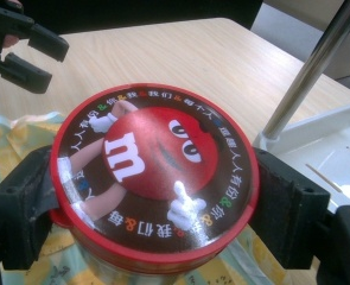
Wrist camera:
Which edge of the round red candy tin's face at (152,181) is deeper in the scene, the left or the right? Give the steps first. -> Normal (right, down, forward): x=0.22, y=-0.55, z=-0.81
Result: right
